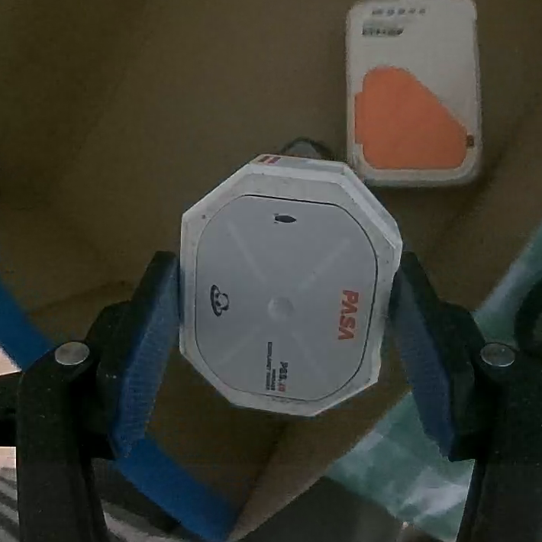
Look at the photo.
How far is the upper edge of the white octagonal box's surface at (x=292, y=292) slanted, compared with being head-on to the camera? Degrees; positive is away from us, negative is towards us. -19
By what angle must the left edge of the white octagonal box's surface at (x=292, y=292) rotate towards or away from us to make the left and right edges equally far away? turn it 8° towards us
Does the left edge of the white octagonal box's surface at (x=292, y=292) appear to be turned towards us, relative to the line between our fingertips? no
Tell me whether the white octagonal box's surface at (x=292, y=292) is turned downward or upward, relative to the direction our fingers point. upward
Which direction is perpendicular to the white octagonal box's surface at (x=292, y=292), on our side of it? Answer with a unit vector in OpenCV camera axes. x=-0.18, y=0.28, z=-0.94
